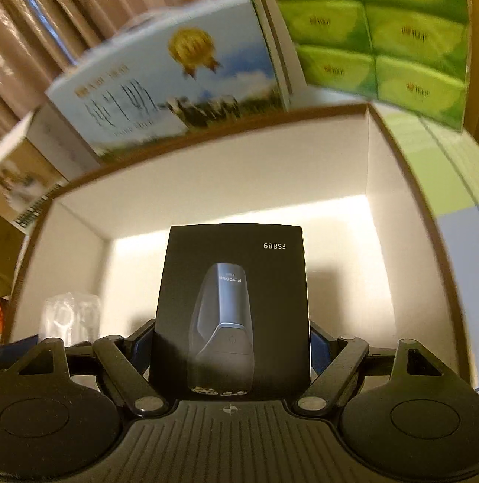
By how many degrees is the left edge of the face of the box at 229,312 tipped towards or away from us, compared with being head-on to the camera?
5° away

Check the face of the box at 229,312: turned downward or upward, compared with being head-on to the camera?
up

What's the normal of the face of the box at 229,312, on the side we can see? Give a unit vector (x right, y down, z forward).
x=-0.05, y=-0.51, z=-0.86

